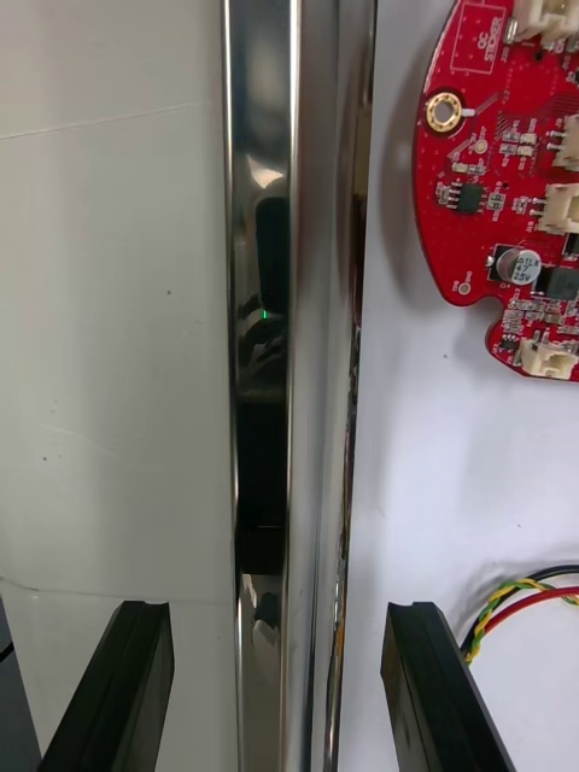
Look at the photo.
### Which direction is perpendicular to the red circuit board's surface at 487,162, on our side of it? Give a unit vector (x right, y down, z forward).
x=0.01, y=0.35, z=-0.94

